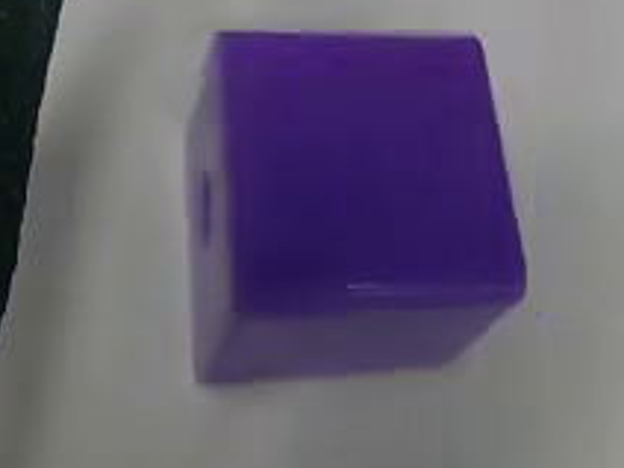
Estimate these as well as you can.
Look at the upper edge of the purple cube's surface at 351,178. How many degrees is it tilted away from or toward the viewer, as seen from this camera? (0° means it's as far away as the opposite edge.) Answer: away from the viewer by 24°
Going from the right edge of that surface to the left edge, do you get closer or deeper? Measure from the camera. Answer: closer
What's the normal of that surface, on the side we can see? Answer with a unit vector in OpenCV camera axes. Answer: [0.18, -0.36, -0.92]
